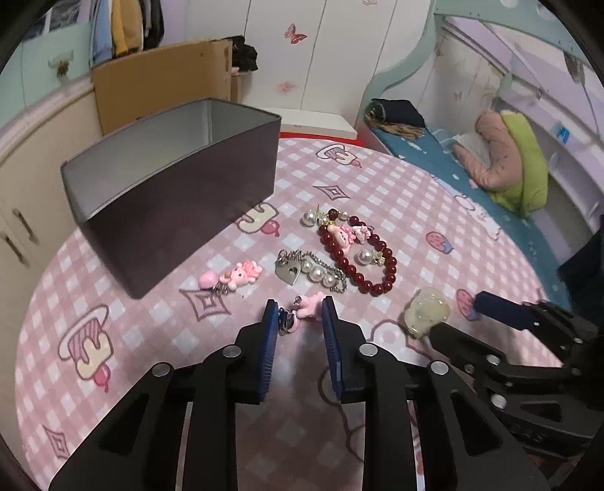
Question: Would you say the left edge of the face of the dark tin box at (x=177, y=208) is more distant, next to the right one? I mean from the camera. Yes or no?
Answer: No.

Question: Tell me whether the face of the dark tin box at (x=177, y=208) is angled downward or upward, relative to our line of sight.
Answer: Downward.

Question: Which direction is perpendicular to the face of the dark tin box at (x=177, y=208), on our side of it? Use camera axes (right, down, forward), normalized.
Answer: x=0.82, y=0.51, z=-0.27

